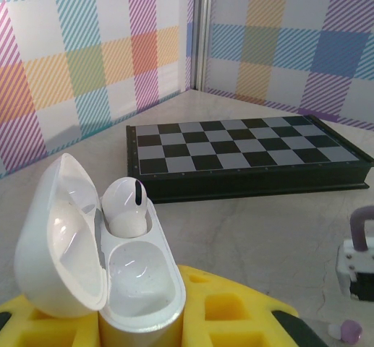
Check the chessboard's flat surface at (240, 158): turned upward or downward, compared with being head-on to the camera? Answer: up
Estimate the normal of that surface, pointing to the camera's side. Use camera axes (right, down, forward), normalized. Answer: x=0.05, y=-0.82, z=-0.57
